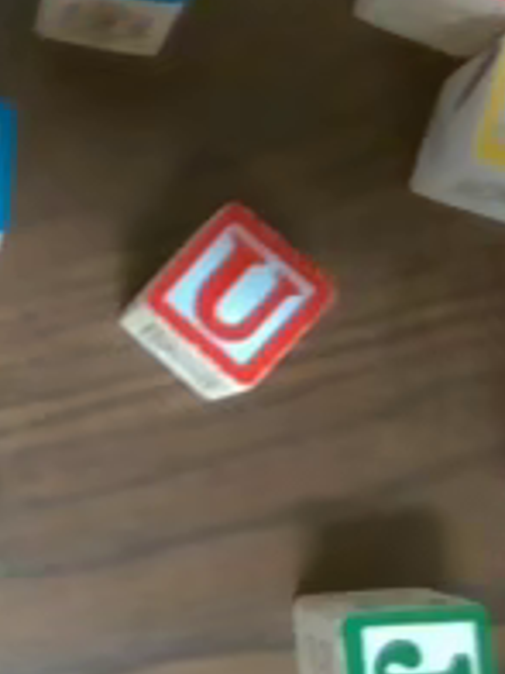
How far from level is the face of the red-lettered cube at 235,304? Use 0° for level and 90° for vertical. 1°
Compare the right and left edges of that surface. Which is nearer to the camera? left
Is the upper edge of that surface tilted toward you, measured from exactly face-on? no
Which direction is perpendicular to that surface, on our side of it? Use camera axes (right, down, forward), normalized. [0.26, -0.12, -0.96]
